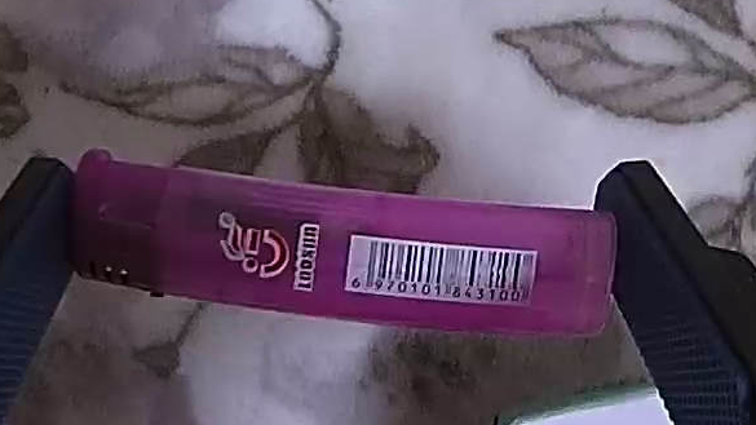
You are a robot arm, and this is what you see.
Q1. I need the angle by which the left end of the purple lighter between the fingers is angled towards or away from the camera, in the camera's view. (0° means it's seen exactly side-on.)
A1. away from the camera by 6 degrees

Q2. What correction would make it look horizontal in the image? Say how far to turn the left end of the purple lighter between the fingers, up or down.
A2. turn it down by 7 degrees

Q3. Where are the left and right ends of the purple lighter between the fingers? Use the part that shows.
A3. (62, 210) and (613, 280)

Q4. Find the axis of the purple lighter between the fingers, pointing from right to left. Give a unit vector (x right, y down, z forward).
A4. (-0.99, -0.12, 0.05)

